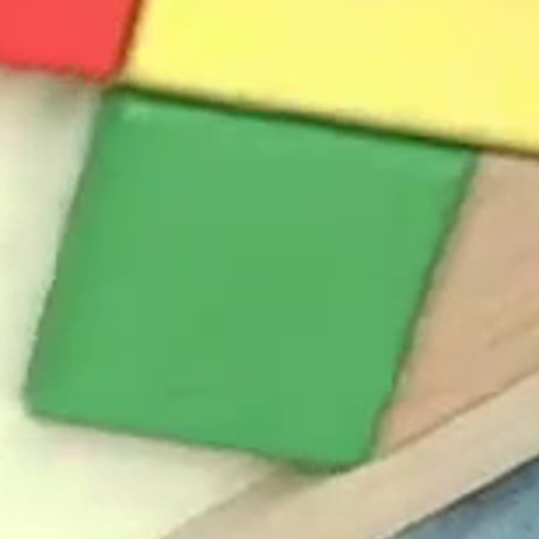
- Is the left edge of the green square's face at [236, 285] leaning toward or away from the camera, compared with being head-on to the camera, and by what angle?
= 18 degrees toward
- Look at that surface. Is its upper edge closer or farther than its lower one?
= closer
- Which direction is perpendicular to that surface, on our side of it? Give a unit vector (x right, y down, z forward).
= x=0.32, y=0.28, z=-0.91
